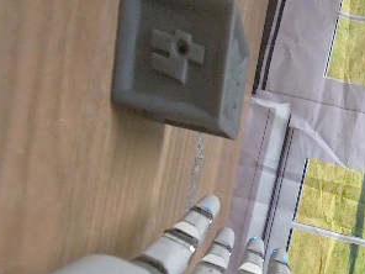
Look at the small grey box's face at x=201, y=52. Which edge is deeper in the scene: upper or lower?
Upper.
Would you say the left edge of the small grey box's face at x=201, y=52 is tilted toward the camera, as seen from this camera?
Nope.
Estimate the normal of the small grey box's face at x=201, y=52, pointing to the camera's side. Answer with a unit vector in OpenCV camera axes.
[-0.35, -0.13, -0.93]
